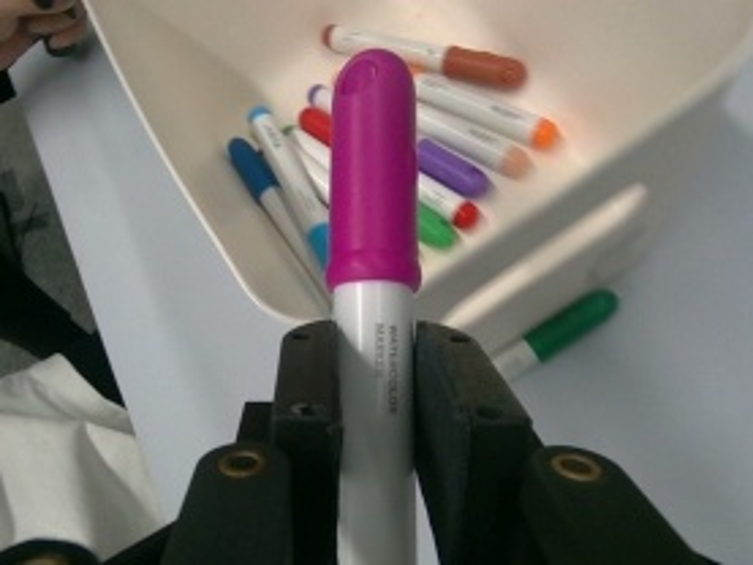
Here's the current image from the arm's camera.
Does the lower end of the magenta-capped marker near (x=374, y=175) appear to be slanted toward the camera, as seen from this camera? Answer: Yes
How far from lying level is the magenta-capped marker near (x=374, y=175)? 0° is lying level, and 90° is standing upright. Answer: 8 degrees
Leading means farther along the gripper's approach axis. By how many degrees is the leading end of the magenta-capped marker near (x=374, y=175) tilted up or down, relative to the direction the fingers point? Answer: Up by 63 degrees
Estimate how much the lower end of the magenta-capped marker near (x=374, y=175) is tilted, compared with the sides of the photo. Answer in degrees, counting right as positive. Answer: 0
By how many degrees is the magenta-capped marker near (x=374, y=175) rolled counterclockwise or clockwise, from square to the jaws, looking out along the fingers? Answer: Clockwise by 1 degree
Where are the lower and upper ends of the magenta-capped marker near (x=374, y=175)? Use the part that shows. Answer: (x=375, y=289) and (x=374, y=50)
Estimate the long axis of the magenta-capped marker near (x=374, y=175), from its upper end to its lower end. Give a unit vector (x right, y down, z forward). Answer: x=0.01, y=0.97, z=-0.23
